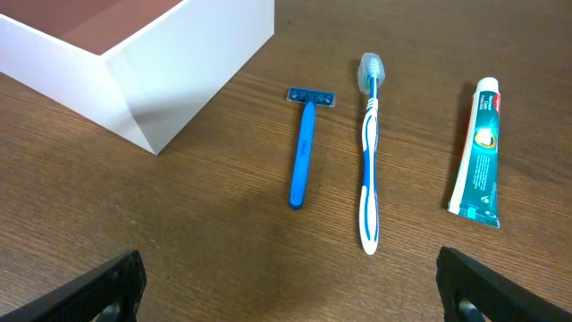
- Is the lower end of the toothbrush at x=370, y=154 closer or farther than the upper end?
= Closer.
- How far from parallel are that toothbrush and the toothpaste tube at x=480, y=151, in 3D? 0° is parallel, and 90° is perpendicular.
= 14 degrees.
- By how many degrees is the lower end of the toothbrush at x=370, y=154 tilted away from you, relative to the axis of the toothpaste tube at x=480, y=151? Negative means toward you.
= 0
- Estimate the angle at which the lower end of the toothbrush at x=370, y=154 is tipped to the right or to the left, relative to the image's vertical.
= 1 degree to the left.
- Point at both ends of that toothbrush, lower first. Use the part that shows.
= x=368, y=254 and x=371, y=52
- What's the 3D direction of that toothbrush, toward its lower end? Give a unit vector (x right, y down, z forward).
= (-0.16, 0.86, -0.49)
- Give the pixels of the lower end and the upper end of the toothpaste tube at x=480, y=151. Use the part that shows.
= x=470, y=222 and x=490, y=77
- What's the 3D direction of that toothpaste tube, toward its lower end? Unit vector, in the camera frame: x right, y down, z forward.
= (-0.40, 0.82, -0.42)
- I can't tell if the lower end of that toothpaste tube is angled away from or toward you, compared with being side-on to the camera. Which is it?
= Toward me.
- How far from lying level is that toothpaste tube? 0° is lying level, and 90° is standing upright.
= 6 degrees.
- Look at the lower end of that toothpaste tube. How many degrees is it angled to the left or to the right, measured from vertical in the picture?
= 8 degrees to the left.
